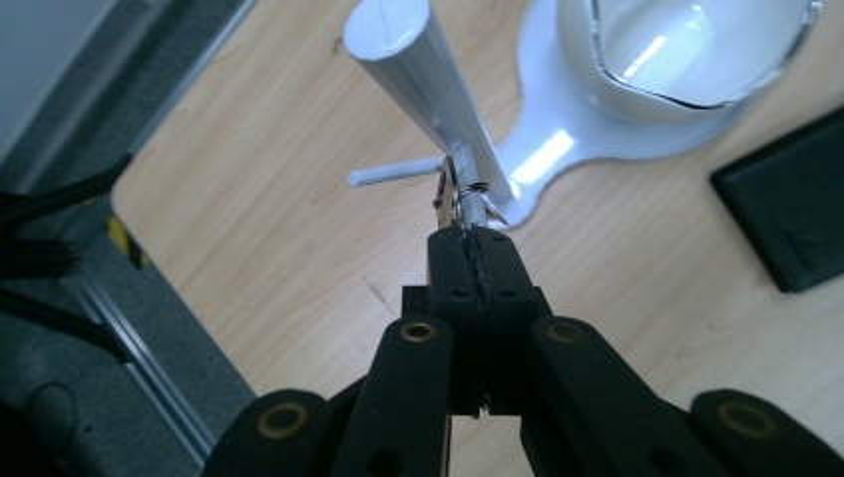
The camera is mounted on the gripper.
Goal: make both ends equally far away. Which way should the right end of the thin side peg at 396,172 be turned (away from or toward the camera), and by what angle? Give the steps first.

Ends: right 443,163; left 349,181
Axis, left to right (right, down, forward): [0.92, -0.22, 0.33]
Result: Turn it 18° toward the camera.

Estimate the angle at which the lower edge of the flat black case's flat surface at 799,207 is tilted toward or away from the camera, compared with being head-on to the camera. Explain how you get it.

Normal (right, down, forward): [-0.24, -0.03, -0.97]
Result: 6° toward the camera.

